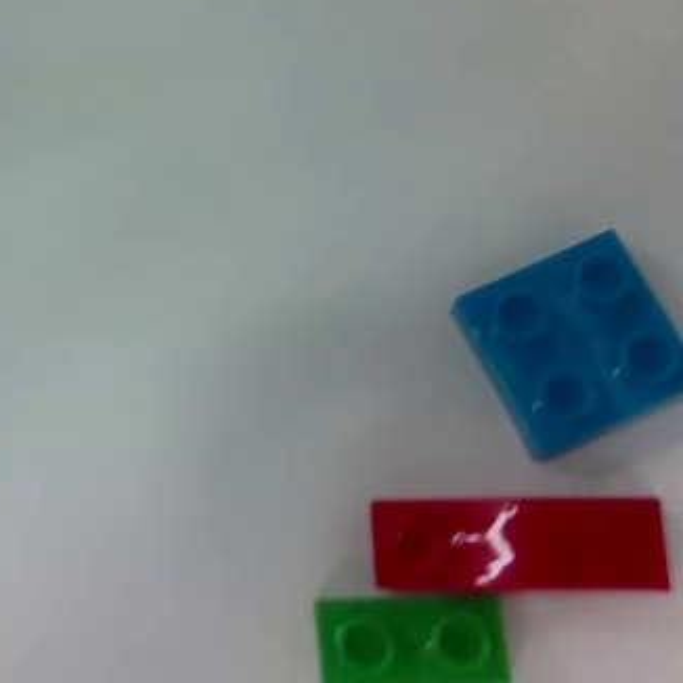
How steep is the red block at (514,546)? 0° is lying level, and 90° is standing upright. 3 degrees
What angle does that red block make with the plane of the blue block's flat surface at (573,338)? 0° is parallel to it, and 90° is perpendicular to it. 2 degrees
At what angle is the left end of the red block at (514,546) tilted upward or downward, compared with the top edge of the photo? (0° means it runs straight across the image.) 0 degrees
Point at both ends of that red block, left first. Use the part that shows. (372,547) and (666,544)
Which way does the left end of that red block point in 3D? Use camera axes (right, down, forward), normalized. (-1.00, 0.06, 0.00)
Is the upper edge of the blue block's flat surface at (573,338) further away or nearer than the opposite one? further away
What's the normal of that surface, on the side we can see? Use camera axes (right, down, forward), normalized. (0.01, -0.21, -0.98)
